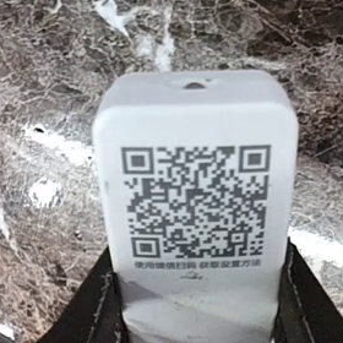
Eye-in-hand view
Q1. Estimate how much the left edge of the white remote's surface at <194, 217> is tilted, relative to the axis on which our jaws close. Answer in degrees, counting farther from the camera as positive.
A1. -2

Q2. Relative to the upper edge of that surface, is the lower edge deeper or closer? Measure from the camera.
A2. Deeper.

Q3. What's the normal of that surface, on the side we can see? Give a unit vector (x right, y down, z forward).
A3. [-0.03, 0.49, -0.87]

